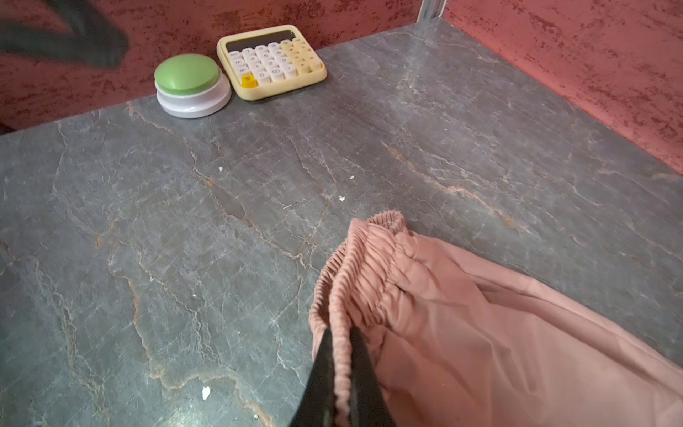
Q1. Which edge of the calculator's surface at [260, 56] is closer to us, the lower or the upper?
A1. the lower edge

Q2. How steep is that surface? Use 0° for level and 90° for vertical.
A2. 0°

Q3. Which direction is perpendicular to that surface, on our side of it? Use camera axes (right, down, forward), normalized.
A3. x=0.08, y=-0.50, z=-0.86

